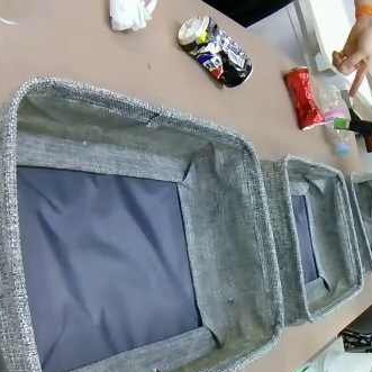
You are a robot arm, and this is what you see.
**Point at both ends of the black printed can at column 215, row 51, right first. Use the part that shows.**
column 245, row 80 and column 184, row 23

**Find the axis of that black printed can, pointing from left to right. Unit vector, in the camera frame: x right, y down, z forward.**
[0.68, 0.42, 0.60]

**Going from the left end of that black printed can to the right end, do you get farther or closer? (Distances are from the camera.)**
farther

